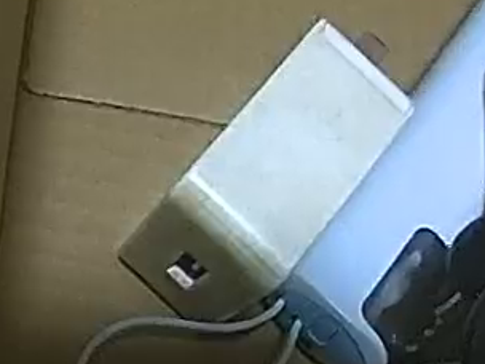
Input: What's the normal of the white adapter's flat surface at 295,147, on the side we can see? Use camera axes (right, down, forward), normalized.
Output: [0.38, -0.32, -0.87]
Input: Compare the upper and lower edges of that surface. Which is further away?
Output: upper
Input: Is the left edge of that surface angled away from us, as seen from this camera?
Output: no
